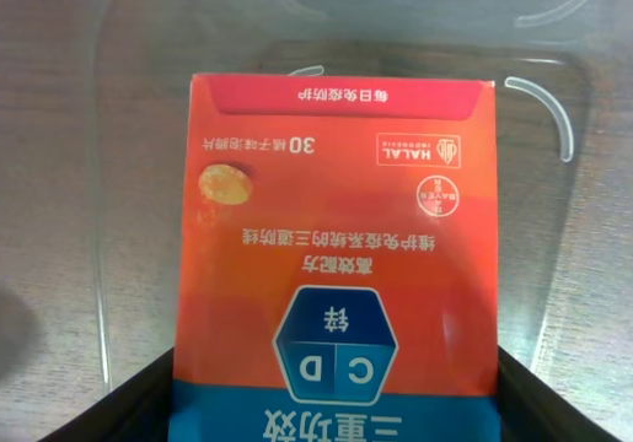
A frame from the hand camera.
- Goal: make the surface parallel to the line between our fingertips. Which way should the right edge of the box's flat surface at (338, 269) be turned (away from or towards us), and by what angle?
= Turn it away from us by 1°.
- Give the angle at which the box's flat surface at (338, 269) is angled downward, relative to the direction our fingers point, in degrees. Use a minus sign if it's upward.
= -32
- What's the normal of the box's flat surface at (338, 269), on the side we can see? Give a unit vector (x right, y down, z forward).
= (-0.02, -0.12, -0.99)
